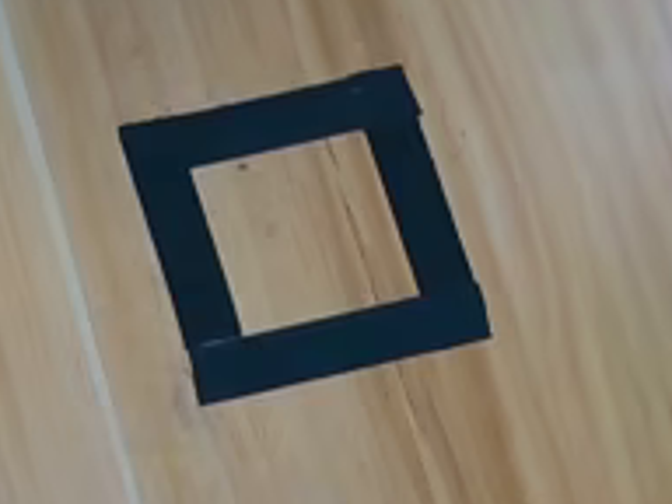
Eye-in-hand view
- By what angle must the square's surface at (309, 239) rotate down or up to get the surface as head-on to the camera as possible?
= Turn it 22 degrees down.
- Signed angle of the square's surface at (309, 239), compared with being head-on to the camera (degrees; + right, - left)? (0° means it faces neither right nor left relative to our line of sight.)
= 13
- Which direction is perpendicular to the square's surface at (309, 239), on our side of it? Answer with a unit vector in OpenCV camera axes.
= (0.22, -0.36, -0.91)
